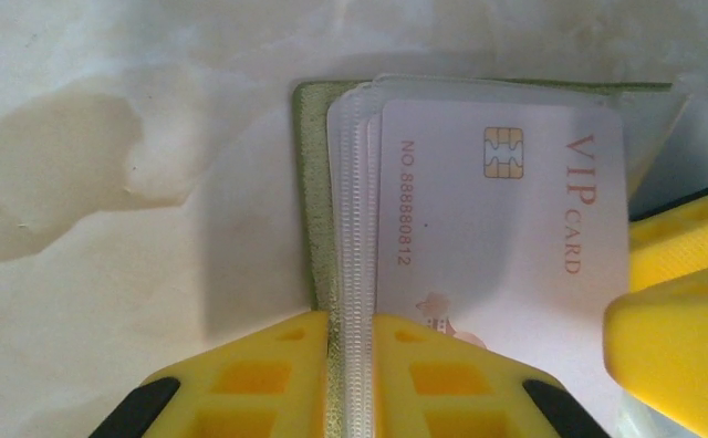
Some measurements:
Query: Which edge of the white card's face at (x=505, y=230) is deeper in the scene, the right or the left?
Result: Right
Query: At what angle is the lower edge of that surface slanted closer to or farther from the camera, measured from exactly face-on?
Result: Farther by 4 degrees
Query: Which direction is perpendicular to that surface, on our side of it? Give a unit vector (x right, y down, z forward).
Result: x=0.13, y=0.04, z=-0.99
